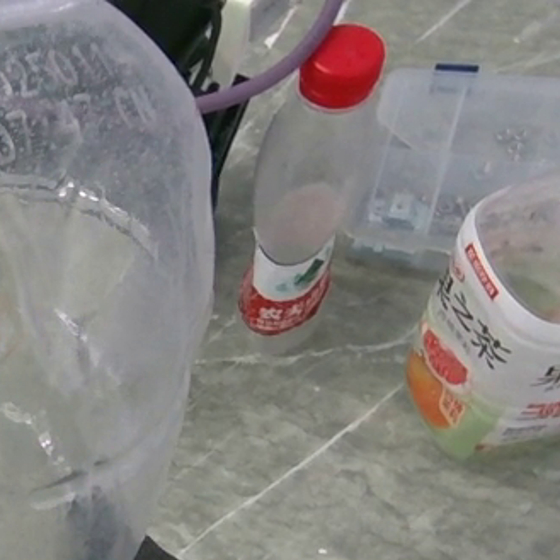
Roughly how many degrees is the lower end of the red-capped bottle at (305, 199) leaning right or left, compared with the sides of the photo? left by 14°
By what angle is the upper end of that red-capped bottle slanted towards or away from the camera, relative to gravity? away from the camera by 7°
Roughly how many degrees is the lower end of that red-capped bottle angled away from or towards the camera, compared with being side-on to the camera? away from the camera by 48°
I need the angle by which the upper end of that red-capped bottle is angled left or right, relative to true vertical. right by 6°
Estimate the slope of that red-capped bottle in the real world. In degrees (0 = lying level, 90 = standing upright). 81°
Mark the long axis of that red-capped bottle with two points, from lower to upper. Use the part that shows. (266, 352) and (349, 25)
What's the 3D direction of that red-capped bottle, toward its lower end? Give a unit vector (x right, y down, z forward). (-0.13, 0.61, 0.78)
